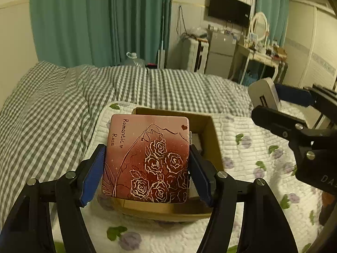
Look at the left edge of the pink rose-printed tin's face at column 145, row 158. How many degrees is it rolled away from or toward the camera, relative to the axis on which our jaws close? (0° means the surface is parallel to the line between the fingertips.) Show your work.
Normal (right, down, forward): (0.09, -0.31, -0.95)
Line between the fingertips: (0.99, 0.00, 0.17)
Result: Away from the camera by 4 deg

